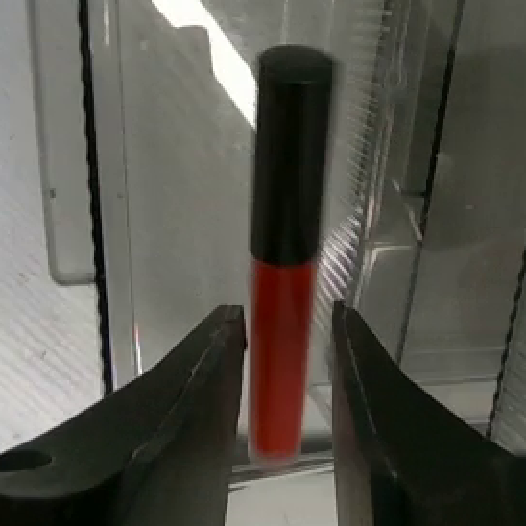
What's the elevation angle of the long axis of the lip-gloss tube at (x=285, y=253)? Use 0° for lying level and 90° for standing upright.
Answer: 19 degrees
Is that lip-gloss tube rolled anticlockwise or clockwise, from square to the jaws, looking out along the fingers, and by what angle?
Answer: clockwise by 4 degrees
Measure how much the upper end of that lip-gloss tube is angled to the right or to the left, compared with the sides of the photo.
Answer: to the right by 4 degrees
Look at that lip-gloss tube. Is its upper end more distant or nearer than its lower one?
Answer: nearer
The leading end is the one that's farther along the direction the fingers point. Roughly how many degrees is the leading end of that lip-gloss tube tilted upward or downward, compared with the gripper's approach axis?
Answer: upward by 75 degrees
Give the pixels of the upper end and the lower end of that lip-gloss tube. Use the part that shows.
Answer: (x=298, y=46) and (x=273, y=462)
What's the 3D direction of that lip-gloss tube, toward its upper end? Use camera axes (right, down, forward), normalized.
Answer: [0.03, -0.79, -0.61]
